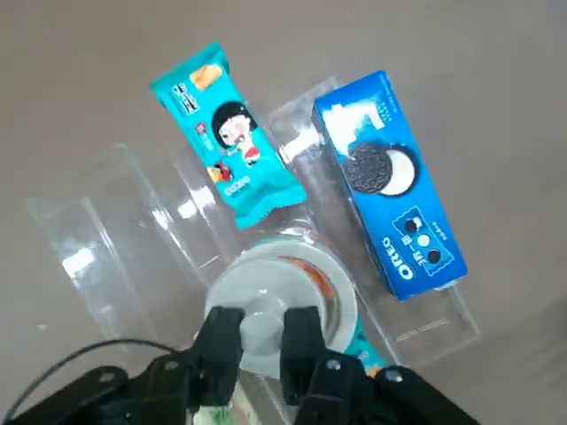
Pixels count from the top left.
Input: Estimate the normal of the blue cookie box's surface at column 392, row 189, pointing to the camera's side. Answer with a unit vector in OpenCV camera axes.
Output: x=-0.07, y=0.04, z=-1.00
